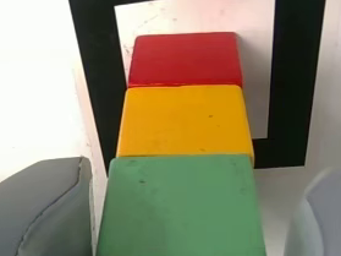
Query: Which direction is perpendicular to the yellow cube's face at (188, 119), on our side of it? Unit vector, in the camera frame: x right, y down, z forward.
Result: x=-0.01, y=-0.85, z=-0.52
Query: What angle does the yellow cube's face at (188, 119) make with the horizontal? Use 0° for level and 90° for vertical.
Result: 87°
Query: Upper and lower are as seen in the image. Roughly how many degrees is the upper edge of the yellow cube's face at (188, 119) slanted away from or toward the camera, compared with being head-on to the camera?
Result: 60° away
